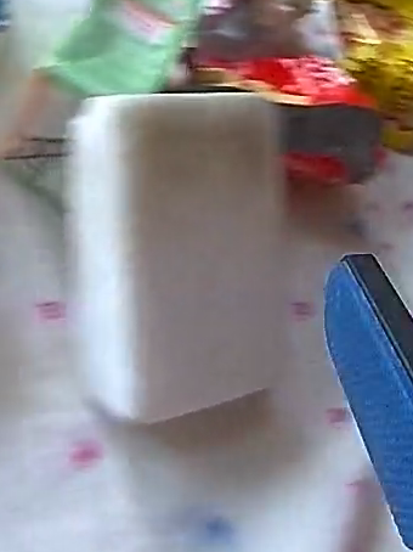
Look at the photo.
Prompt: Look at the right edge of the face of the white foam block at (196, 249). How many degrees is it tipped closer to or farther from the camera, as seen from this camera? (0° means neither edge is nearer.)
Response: Farther from the camera by 39 degrees.

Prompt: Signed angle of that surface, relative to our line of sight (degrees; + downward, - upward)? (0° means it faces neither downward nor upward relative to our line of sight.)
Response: 8

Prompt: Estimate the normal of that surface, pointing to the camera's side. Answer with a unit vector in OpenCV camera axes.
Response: x=0.63, y=0.13, z=-0.76

